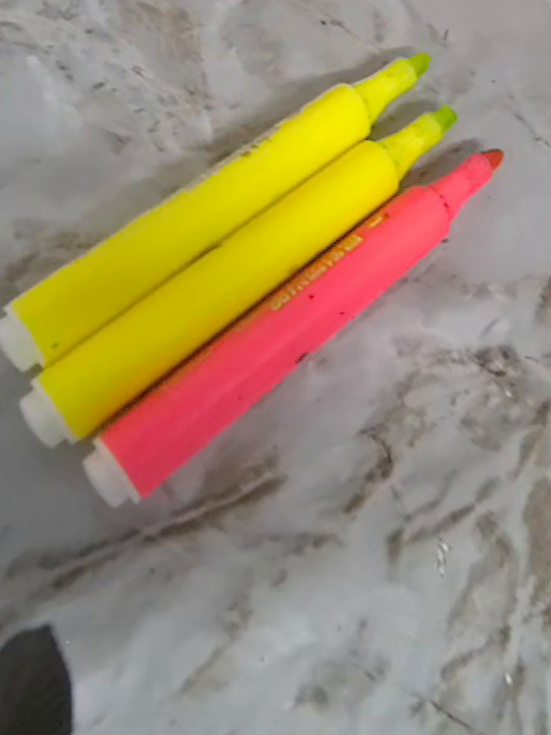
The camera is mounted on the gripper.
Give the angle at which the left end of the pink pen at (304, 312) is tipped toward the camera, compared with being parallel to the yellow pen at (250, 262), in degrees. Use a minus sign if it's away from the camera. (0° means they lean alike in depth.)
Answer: 0
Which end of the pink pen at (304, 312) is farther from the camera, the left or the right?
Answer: the right end
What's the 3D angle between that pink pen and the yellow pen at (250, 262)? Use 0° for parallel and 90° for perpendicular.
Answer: 0 degrees
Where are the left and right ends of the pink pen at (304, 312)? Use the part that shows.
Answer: (95, 488) and (498, 148)
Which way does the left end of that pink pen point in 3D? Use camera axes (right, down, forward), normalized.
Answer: x=-0.76, y=0.60, z=-0.23
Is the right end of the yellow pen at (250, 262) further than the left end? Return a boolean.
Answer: true
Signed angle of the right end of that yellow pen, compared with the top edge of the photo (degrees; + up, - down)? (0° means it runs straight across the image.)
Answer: 38
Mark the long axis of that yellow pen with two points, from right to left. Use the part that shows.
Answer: (450, 107) and (32, 431)
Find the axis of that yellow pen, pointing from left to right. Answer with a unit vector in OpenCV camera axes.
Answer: x=0.77, y=-0.60, z=0.23
